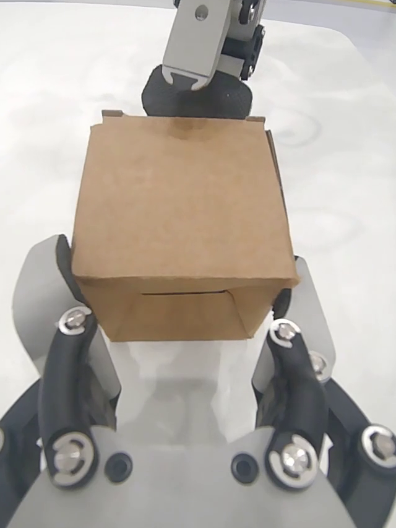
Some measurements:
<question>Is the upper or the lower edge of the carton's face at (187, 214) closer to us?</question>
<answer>lower</answer>
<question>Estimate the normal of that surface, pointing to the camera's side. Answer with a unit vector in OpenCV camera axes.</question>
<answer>[0.07, -0.48, -0.88]</answer>
